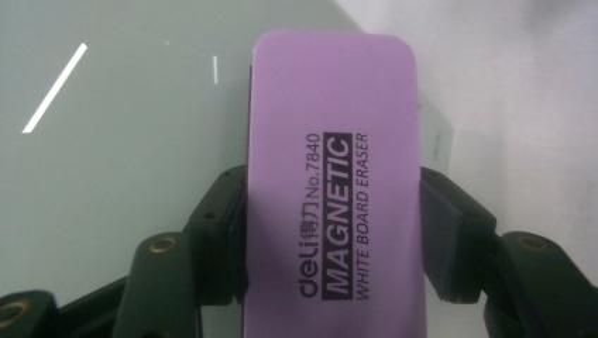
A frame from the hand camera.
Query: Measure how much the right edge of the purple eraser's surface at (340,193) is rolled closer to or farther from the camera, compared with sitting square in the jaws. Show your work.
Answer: Normal (right, down, forward): (0.07, -0.17, -0.98)
Line between the fingertips: (1.00, 0.00, 0.00)
Result: 4 deg farther.
